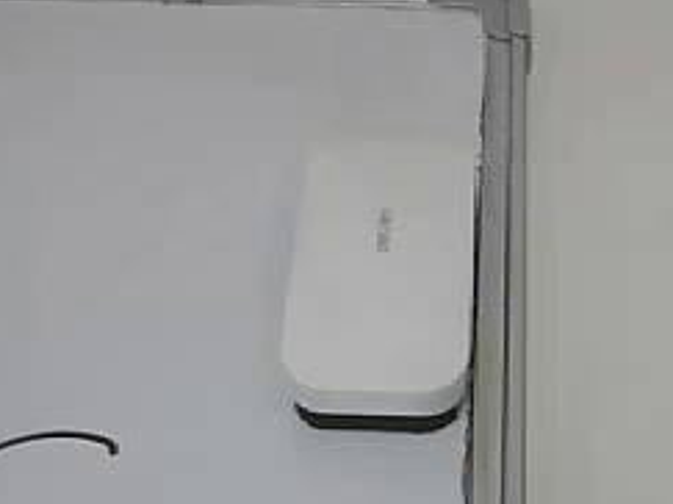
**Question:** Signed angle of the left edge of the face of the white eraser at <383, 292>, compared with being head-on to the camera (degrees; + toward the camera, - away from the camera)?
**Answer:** -1

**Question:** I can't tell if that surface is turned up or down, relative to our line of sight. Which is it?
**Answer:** Up.

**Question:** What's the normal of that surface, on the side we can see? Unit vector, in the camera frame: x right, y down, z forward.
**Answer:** (-0.04, -0.78, -0.62)

